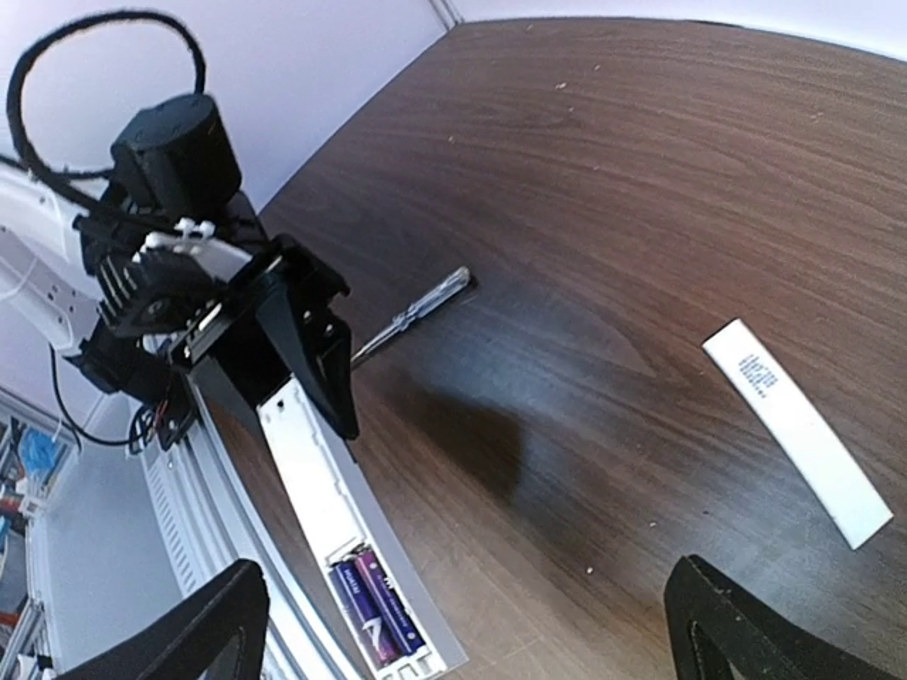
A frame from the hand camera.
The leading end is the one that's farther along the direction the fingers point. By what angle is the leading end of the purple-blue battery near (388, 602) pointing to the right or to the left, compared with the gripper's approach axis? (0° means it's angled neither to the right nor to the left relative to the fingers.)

to the left by 32 degrees

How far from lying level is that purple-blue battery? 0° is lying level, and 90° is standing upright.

5 degrees

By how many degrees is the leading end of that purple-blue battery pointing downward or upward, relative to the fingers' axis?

upward by 24 degrees

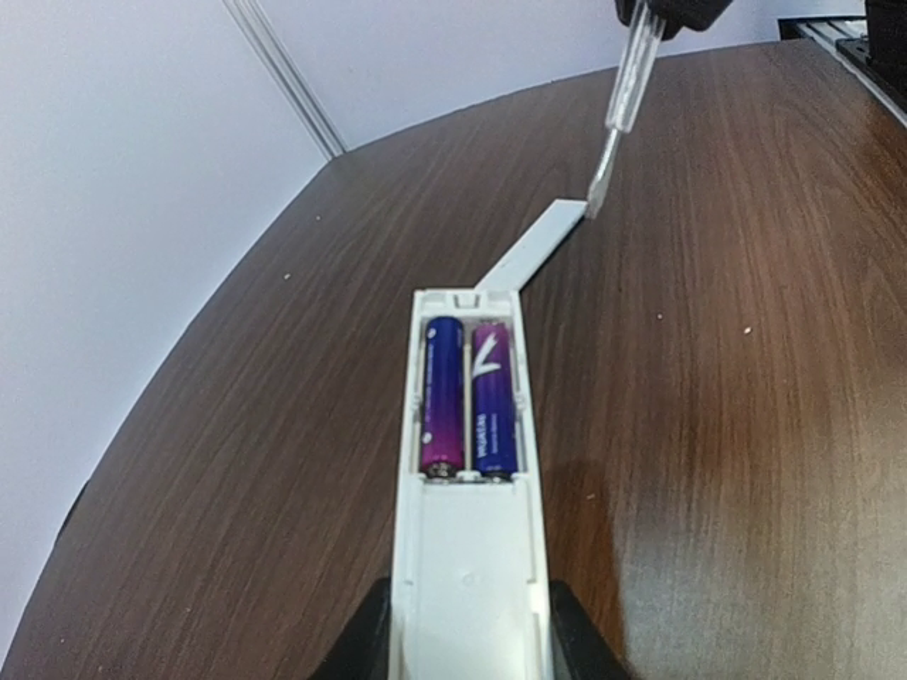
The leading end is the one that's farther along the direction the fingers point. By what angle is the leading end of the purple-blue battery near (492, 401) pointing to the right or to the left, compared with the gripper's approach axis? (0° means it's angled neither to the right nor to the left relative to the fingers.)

to the left by 1 degree

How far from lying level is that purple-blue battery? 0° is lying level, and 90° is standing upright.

4 degrees

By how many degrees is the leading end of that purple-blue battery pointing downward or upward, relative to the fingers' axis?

upward by 24 degrees

